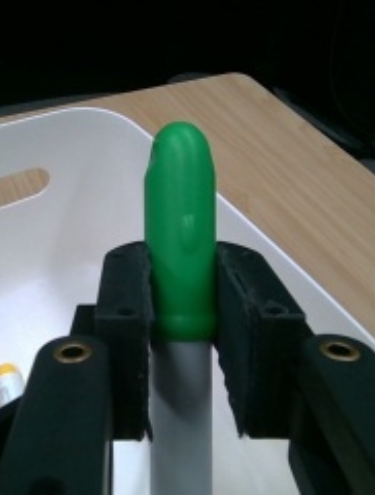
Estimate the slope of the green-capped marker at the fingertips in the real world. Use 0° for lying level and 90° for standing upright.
38 degrees
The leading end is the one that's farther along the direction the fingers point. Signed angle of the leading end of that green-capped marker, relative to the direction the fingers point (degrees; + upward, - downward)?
69
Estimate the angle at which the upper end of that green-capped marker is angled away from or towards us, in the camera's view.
6 degrees away
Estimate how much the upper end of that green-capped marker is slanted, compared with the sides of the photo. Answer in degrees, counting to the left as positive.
0
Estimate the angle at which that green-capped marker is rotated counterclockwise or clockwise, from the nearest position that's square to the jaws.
0 degrees
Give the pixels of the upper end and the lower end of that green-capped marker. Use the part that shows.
182,122 and 182,339
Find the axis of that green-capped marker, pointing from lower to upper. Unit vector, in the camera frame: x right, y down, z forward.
[0.00, -1.00, 0.06]
